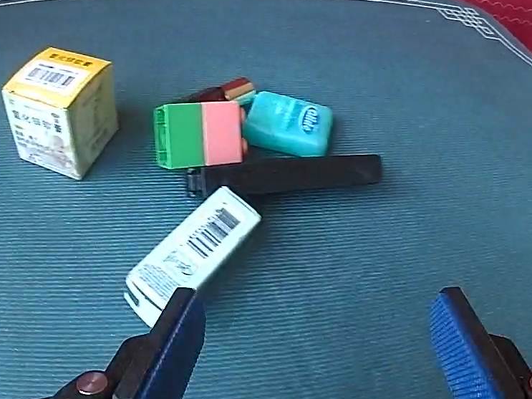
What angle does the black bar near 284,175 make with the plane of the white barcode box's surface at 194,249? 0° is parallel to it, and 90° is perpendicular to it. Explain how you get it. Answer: Ends: right 381,168; left 186,182
Axis, left to right (right, down, forward): [0.97, -0.08, 0.21]
Other normal: [0.29, -0.54, -0.79]
Result: 9°
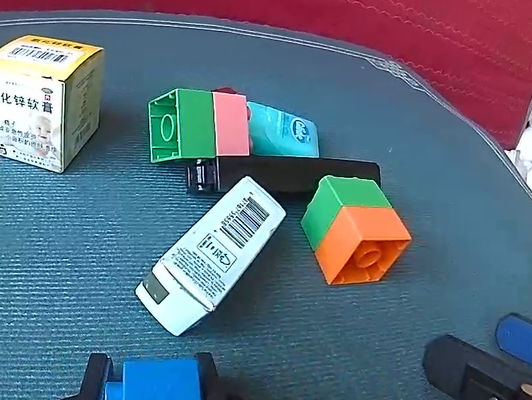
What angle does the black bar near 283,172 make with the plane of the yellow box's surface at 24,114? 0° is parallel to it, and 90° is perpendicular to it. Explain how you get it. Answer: Ends: right 380,169; left 186,177
Axis, left to right (right, down, forward): [0.88, -0.08, 0.47]
Other normal: [-0.10, 0.62, -0.78]
Result: 30°
